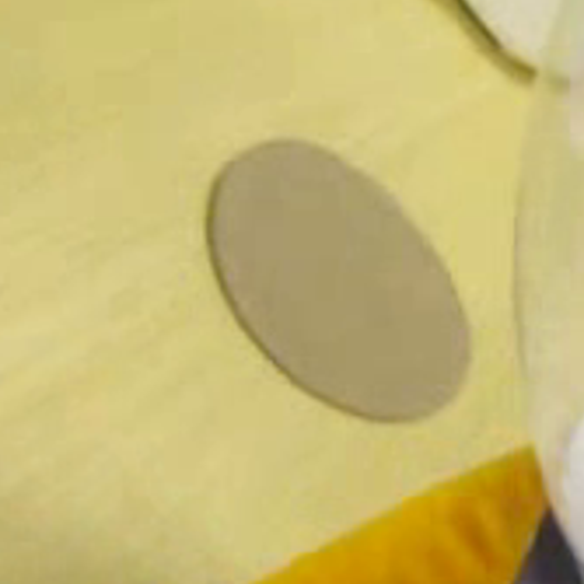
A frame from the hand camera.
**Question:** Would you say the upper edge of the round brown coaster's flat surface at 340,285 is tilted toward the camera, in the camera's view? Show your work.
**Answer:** Normal (right, down, forward): (0.56, -0.44, -0.70)
Result: no

